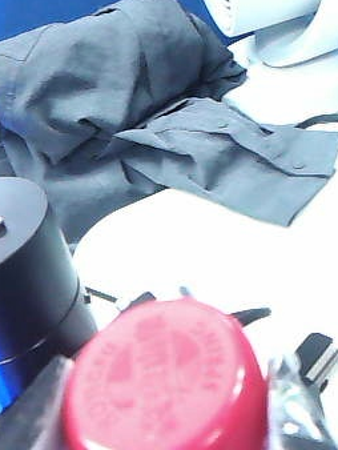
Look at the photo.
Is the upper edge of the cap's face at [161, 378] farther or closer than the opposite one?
farther

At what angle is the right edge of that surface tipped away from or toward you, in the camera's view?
toward me by 12 degrees

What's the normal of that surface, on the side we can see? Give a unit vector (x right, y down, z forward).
(-0.15, -0.74, -0.65)

